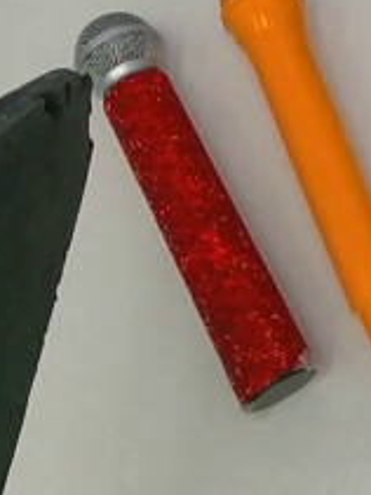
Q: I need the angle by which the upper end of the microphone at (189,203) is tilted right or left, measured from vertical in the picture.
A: left by 25 degrees
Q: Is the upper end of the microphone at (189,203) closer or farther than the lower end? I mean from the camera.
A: farther
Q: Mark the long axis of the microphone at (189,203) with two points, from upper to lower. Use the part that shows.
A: (103,15) and (280,399)
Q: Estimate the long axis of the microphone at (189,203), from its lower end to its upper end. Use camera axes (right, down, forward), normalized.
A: (-0.40, -0.84, 0.37)
